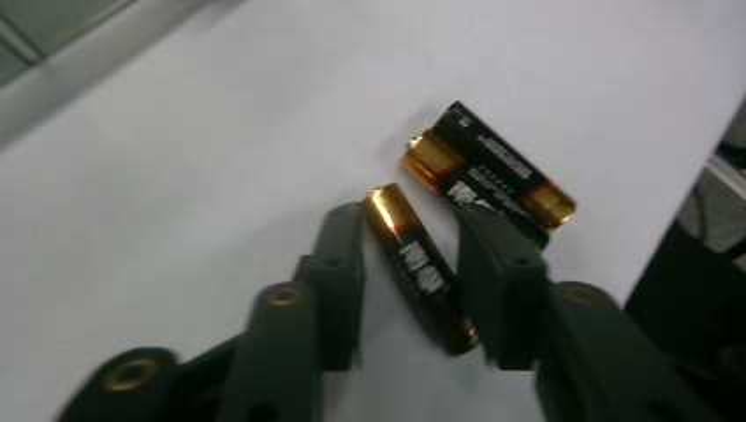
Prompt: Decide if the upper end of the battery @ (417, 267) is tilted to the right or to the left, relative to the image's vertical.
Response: To the left.

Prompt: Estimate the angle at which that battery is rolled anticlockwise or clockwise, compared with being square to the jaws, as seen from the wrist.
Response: Anticlockwise by 30°.

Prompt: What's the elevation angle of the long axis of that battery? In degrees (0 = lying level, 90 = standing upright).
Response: 0°.

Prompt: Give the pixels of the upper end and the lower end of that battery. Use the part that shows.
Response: (374, 189) and (462, 353)

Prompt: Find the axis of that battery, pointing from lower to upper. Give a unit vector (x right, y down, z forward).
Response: (-0.47, -0.88, 0.10)

